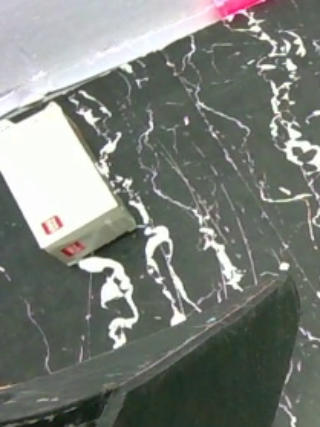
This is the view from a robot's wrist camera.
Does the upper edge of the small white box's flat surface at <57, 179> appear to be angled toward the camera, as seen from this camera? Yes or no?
no

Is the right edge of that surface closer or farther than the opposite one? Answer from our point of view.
closer

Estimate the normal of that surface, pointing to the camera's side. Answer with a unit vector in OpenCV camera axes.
x=-0.37, y=-0.47, z=-0.80

